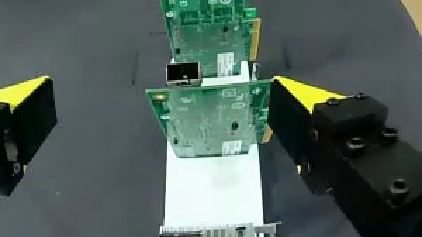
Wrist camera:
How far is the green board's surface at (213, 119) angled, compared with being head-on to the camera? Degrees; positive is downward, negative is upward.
68
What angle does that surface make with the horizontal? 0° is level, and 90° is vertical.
89°
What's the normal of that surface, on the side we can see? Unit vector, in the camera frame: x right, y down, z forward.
[0.04, 0.92, -0.38]
